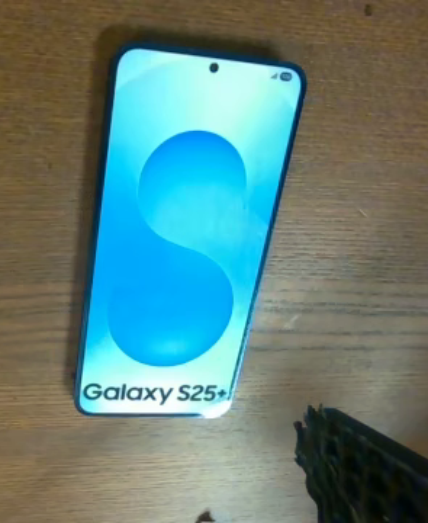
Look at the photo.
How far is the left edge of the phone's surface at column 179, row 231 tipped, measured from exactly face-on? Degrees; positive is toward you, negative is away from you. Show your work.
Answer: Normal (right, down, forward): [0.36, 0.33, -0.87]
Result: 18
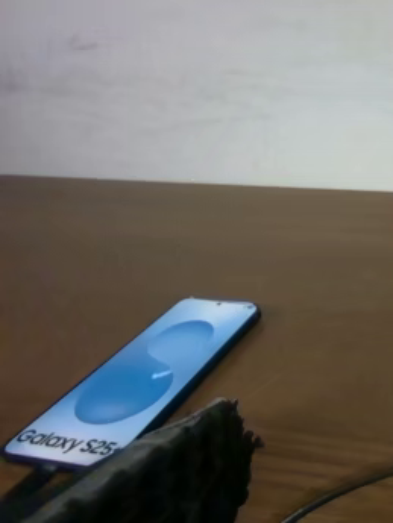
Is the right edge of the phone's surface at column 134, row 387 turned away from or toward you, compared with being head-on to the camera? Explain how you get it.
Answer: Normal (right, down, forward): [-0.25, -0.86, -0.44]
Result: toward
